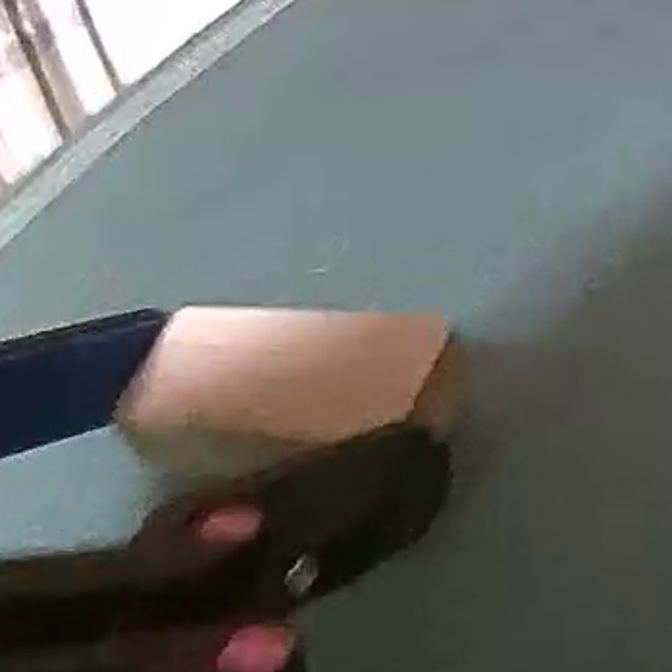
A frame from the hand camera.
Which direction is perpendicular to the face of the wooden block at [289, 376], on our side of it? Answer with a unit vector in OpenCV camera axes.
(-0.39, -0.64, -0.67)
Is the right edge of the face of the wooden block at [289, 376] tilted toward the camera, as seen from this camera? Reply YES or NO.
YES
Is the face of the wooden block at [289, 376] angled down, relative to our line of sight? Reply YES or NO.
NO
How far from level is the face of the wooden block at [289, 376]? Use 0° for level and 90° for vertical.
12 deg
